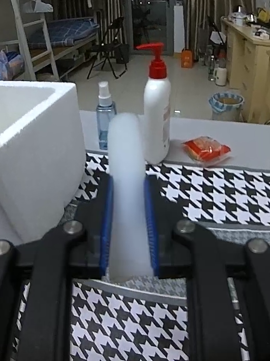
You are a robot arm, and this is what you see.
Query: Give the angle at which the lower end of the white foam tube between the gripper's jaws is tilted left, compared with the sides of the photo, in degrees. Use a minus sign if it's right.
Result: -3
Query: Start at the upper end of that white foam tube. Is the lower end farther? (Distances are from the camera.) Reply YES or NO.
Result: NO
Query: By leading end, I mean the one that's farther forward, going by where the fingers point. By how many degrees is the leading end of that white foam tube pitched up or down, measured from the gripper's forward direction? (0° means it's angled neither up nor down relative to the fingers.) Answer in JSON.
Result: {"direction": "up", "degrees": 30}
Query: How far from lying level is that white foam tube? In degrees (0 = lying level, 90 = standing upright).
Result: 15 degrees
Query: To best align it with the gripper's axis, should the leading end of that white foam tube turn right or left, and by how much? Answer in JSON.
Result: {"turn": "right", "degrees": 3}
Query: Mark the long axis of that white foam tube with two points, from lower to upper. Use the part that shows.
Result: (x=132, y=281) and (x=124, y=113)
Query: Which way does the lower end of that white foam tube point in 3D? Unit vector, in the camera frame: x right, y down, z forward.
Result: [0.06, 0.86, -0.51]
